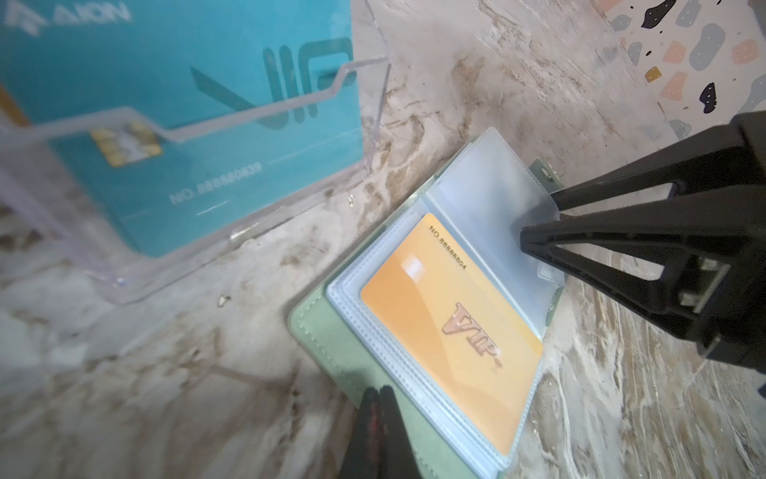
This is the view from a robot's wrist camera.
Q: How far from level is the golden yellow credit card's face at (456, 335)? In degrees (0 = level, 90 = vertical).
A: 2°
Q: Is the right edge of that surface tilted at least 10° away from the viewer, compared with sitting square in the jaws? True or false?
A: True
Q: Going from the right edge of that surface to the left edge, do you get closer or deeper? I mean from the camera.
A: Closer
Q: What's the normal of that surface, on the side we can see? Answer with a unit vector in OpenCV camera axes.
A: (0.43, -0.33, -0.84)
